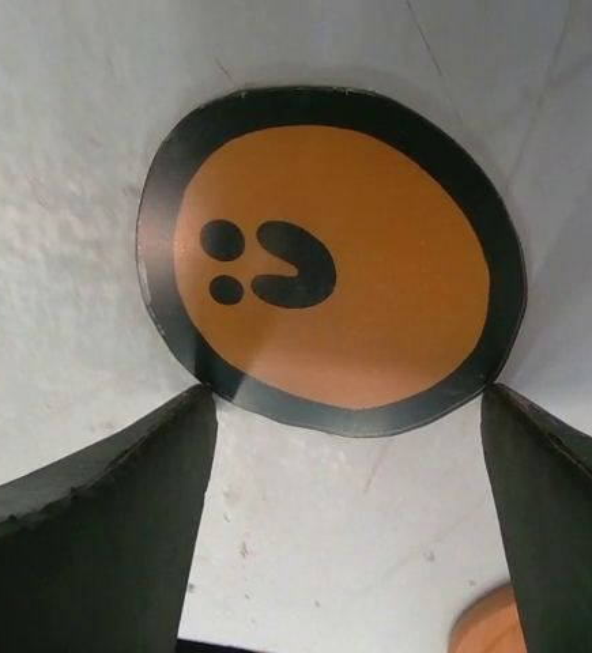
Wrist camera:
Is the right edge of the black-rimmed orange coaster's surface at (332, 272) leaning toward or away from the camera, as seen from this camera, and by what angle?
3 degrees toward
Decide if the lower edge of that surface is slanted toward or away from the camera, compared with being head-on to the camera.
away
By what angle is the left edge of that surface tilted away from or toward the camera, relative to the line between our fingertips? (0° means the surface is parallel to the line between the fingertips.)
1 degree away
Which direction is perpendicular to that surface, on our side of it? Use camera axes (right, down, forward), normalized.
(-0.10, 0.54, -0.84)
